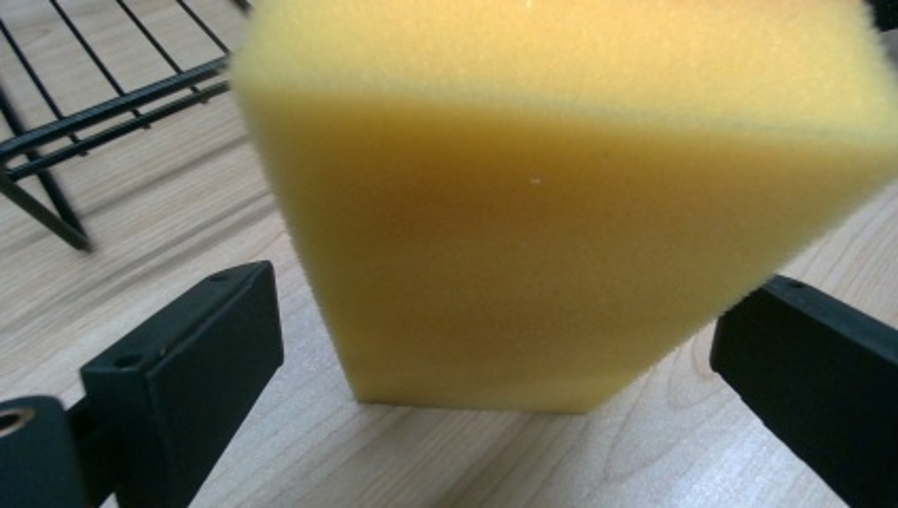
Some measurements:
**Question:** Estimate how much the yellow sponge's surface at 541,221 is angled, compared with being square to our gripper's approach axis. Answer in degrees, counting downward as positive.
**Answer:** 39

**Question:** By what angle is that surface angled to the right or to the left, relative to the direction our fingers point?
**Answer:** 3° left

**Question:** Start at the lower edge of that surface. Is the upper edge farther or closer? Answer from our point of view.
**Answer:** closer

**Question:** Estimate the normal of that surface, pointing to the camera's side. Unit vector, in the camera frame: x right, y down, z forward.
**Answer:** (-0.04, 0.84, -0.55)

